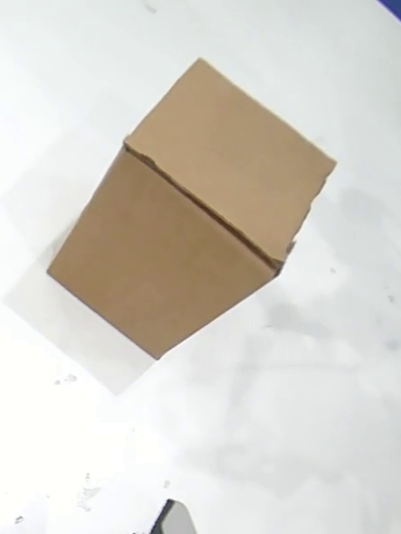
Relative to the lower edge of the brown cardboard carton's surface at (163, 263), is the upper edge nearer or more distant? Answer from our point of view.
Nearer.
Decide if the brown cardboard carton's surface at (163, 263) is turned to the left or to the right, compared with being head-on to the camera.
To the left.
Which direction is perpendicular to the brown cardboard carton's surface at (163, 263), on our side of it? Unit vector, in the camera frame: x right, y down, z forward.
x=-0.30, y=0.57, z=-0.77
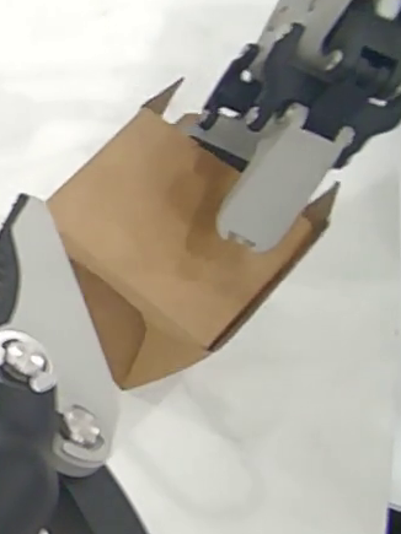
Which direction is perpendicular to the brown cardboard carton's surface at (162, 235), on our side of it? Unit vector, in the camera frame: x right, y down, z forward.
x=0.43, y=-0.37, z=-0.83
